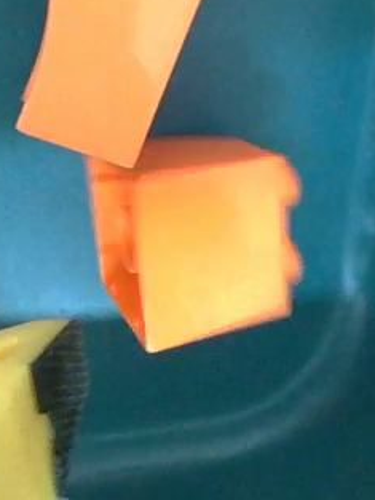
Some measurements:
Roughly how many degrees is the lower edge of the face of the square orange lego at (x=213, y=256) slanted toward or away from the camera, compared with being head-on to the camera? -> away from the camera by 22°
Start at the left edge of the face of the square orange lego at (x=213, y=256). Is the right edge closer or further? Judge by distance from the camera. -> further
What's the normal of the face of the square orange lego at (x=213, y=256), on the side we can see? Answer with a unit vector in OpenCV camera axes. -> x=0.20, y=0.35, z=-0.91
